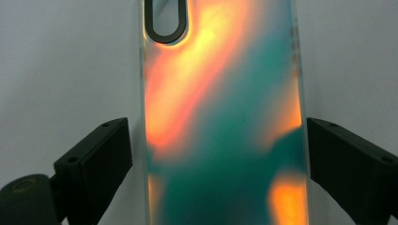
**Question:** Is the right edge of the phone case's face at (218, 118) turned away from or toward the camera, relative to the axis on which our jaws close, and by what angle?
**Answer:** 2 degrees toward the camera

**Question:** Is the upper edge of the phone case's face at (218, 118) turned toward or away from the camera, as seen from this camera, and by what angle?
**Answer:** 2 degrees away from the camera

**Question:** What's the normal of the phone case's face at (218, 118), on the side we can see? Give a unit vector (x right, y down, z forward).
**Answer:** (-0.03, -0.07, -1.00)

